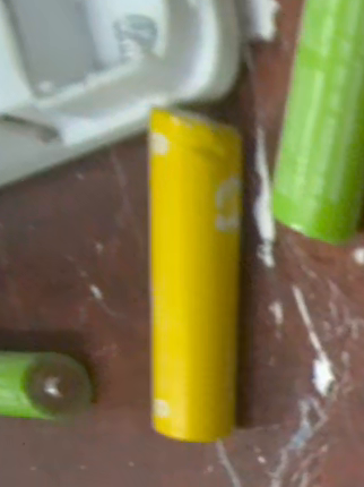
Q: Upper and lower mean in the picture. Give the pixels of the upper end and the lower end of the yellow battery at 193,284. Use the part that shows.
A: 191,114 and 194,441
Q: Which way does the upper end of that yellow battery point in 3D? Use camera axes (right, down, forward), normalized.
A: x=0.08, y=-0.99, z=-0.09
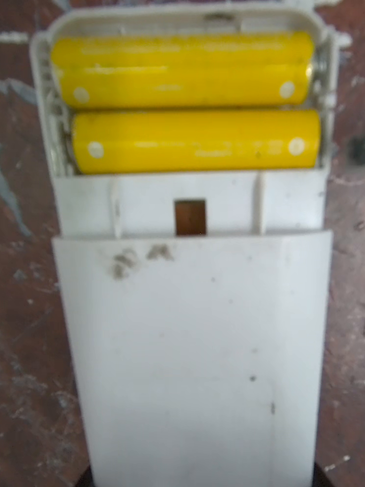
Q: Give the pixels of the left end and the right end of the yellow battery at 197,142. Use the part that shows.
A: 72,144 and 319,141
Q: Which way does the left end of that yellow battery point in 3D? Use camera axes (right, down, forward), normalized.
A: x=-0.99, y=0.01, z=0.10
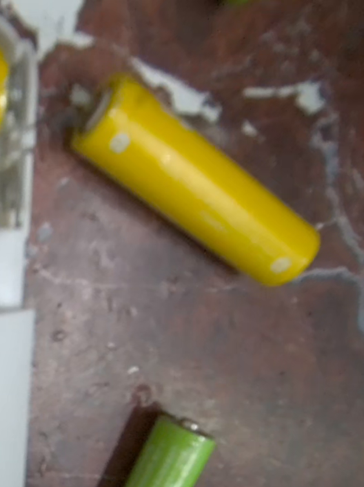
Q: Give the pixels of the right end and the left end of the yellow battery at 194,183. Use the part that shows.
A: 302,271 and 95,101
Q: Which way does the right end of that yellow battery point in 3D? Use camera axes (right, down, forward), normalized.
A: x=0.64, y=0.52, z=0.56
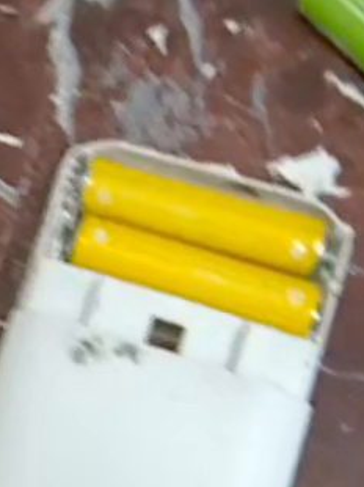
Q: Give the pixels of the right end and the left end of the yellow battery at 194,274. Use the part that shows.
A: 319,313 and 76,237
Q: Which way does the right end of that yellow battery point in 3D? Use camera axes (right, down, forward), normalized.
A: x=0.95, y=0.30, z=0.03
